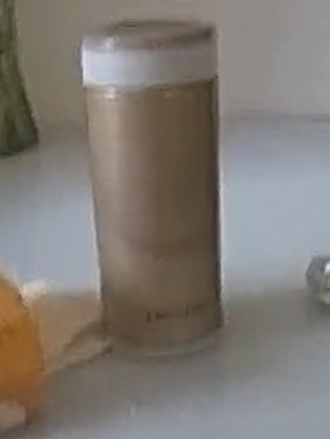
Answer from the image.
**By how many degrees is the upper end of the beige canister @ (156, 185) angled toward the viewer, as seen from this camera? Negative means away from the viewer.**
20

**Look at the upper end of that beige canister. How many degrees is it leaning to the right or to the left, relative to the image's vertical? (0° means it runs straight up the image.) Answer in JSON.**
{"direction": "left", "degrees": 2}

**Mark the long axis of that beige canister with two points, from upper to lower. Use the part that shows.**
(152, 20) and (163, 354)

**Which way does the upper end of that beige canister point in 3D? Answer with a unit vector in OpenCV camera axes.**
[-0.04, -0.93, -0.37]

